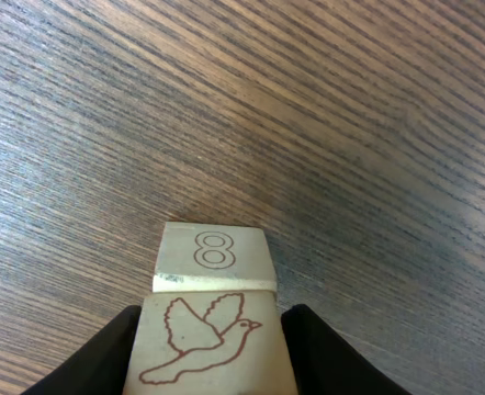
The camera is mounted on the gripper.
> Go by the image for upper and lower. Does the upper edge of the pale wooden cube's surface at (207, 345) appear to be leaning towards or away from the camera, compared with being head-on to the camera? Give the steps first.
Normal (right, down, forward): x=0.05, y=-0.88, z=-0.47
Result: Away
